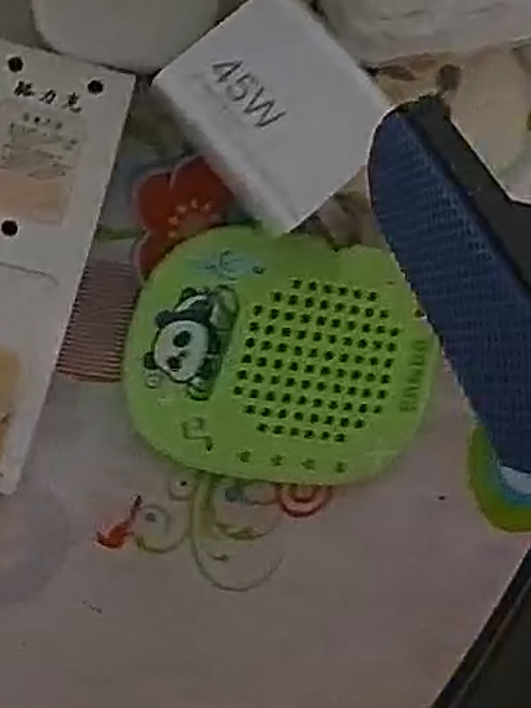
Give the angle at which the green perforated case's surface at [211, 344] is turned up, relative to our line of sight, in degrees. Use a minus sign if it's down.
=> -2
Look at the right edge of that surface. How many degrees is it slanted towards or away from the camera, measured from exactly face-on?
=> Away by 13 degrees.
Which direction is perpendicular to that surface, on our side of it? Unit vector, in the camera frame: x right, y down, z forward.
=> [0.28, 0.05, -0.96]
